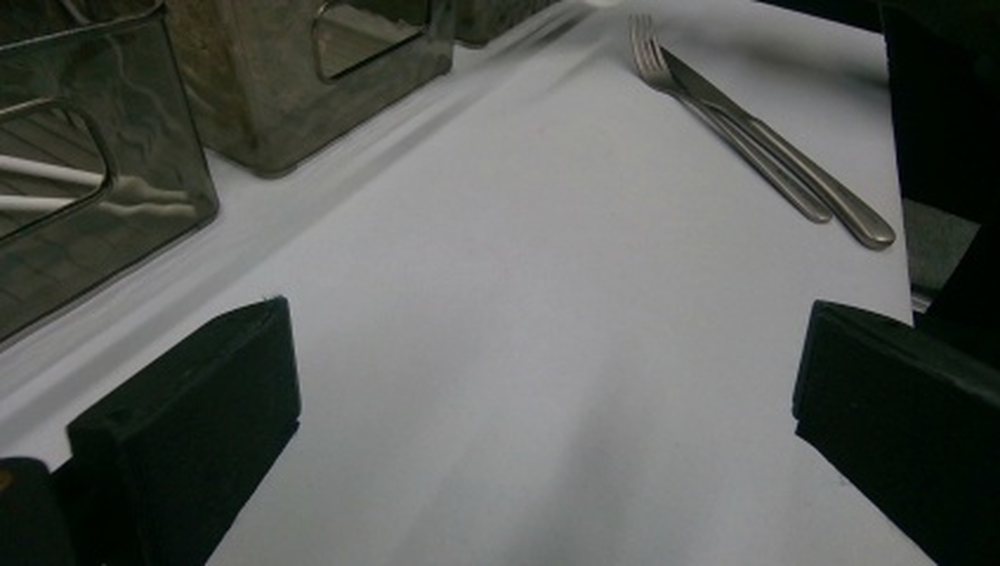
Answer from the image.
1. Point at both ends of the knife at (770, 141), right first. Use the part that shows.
(894, 240) and (658, 52)
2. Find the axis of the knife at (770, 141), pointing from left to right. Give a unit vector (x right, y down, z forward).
(0.38, 0.71, -0.59)
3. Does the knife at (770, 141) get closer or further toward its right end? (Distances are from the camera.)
closer
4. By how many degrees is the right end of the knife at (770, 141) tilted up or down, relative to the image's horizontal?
38 deg down
